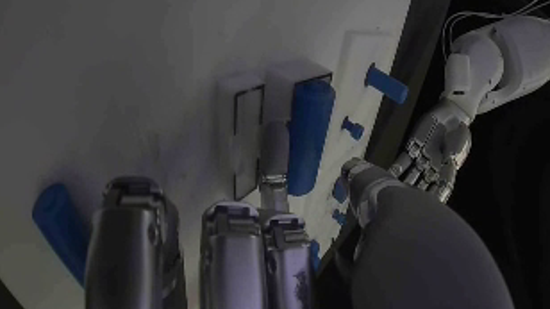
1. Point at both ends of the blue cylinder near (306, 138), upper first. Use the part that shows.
(314, 78) and (299, 196)
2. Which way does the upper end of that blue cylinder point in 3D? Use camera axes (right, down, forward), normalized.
[0.06, -0.82, -0.57]
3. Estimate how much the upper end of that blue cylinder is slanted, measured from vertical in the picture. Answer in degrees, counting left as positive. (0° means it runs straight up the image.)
-7
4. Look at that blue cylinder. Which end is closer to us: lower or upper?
Upper.
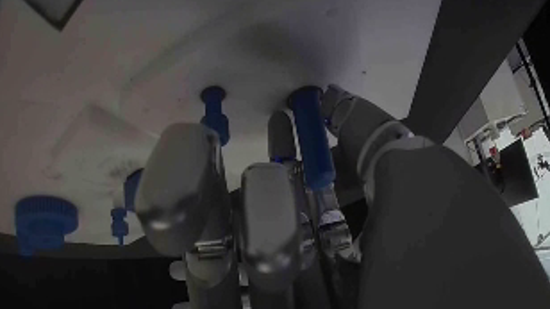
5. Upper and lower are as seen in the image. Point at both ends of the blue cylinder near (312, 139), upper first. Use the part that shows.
(302, 89) and (324, 188)
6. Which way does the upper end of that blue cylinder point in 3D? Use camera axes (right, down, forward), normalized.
[-0.23, -0.94, 0.26]
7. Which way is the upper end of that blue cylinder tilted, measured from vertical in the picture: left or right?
Left.
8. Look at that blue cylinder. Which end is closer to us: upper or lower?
Lower.
